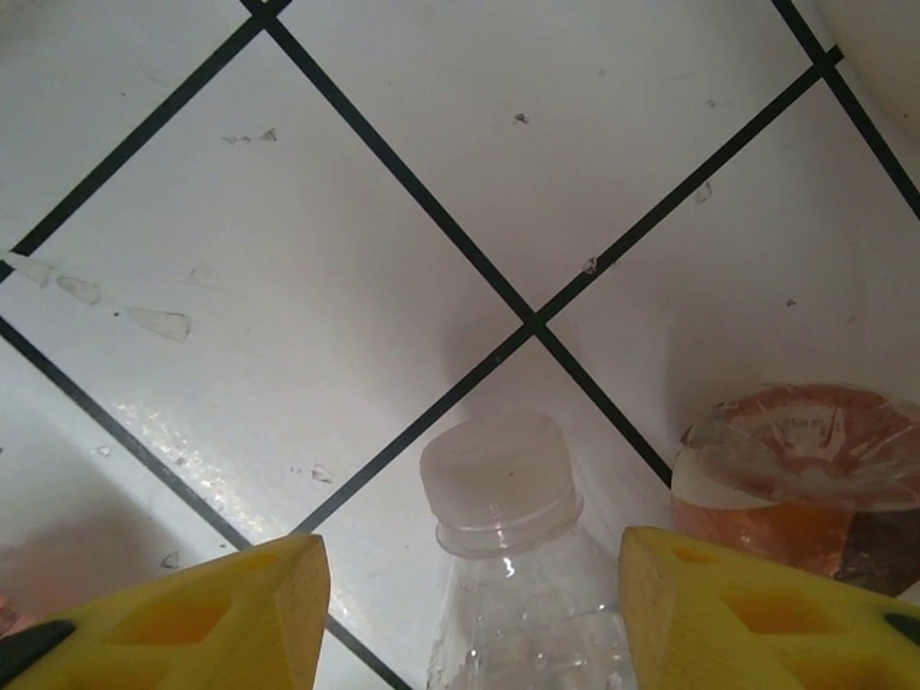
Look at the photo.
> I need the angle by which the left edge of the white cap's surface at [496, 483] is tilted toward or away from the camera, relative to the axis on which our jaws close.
Toward the camera by 4 deg
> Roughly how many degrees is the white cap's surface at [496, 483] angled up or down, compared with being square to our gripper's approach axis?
Up by 18 deg
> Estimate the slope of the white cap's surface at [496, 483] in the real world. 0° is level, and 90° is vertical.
2 deg
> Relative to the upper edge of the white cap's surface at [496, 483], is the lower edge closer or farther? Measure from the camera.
Farther
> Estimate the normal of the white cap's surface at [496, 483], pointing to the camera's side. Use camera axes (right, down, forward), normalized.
(0.05, 0.14, -0.99)
